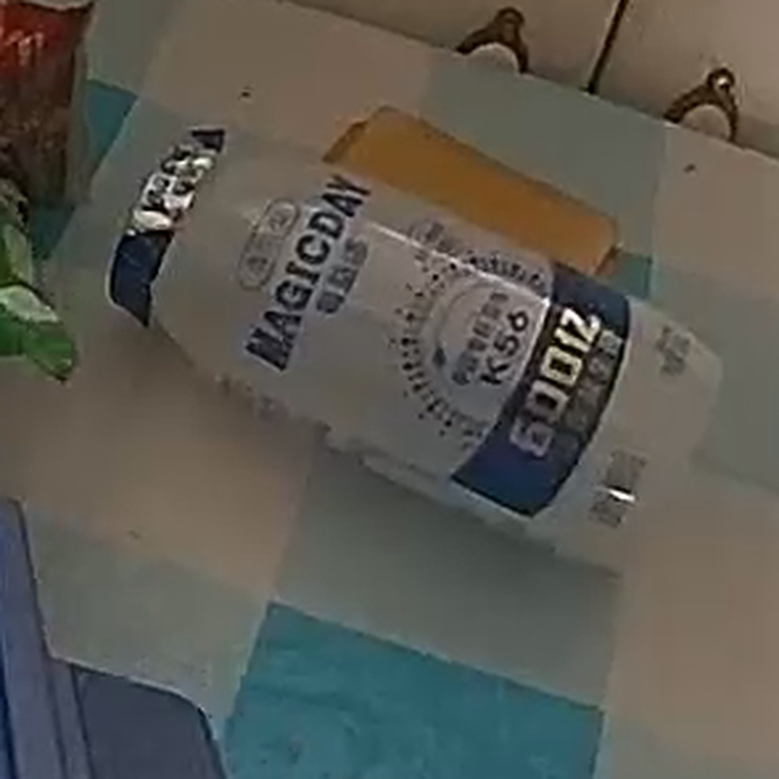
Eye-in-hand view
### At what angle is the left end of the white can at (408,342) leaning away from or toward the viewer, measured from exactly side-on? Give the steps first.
Ends: left (140,196); right (674,487)
Axis, right to left (right, down, forward): [-0.87, -0.48, 0.11]
Result: away by 6°

